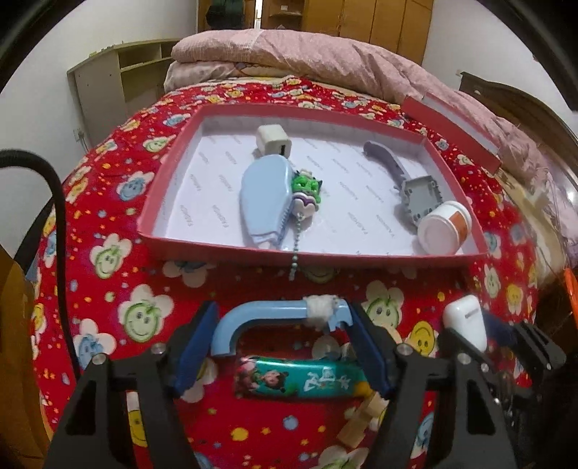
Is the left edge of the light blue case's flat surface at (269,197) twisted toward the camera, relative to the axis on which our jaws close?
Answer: Nope
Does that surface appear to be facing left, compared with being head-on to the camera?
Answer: Yep
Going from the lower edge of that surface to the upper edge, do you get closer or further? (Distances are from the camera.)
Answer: Further
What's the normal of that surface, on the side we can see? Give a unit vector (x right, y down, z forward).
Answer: x=-0.37, y=-0.44, z=-0.82
